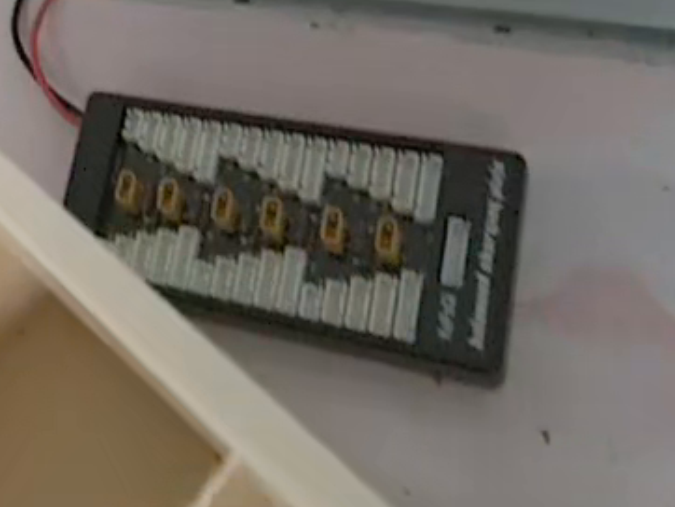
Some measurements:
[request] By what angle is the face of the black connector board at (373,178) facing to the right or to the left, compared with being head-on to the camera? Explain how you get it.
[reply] Normal (right, down, forward): (-0.13, -0.27, -0.95)
Result: 6° left
